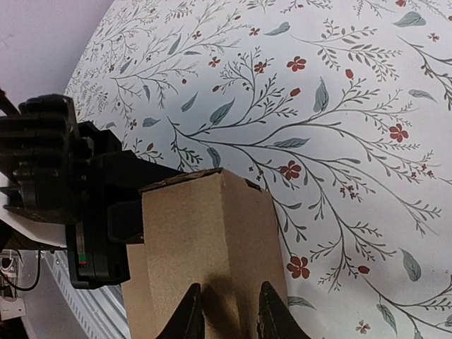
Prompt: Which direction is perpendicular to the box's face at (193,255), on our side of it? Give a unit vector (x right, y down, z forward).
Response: (-0.45, -0.22, -0.87)

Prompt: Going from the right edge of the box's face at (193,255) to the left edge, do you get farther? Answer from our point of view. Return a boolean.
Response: true

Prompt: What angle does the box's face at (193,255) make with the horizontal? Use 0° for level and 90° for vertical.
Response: 4°

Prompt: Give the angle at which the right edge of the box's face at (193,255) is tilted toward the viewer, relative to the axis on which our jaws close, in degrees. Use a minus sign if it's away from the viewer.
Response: 26

